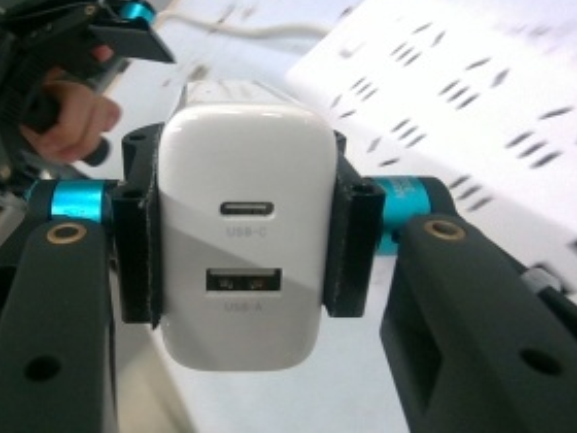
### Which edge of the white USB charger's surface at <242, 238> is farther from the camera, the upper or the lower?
lower

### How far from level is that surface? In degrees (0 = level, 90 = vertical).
65°

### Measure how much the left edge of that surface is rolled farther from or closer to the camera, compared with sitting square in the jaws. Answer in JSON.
{"direction": "farther", "degrees": 2}

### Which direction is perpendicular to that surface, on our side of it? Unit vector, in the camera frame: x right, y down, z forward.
x=0.16, y=0.34, z=-0.93

